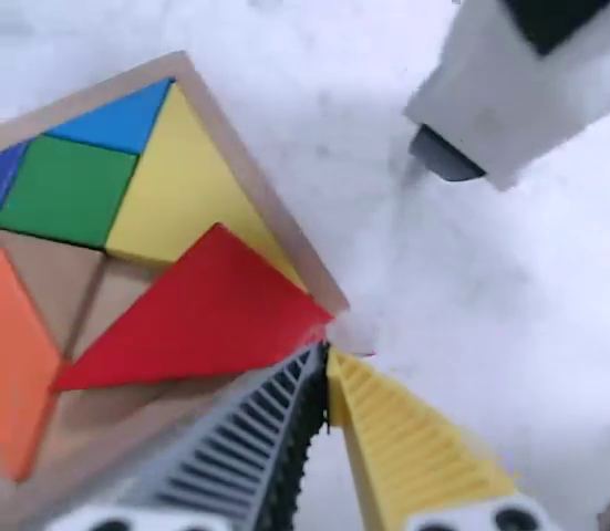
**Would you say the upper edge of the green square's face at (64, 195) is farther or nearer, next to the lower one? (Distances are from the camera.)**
Farther

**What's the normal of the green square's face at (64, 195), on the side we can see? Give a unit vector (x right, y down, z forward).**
(0.04, -0.30, -0.95)

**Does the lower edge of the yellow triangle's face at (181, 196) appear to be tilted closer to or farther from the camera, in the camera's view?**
Closer

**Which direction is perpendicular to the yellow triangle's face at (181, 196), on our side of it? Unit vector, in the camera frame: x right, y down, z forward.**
(0.10, -0.31, -0.95)

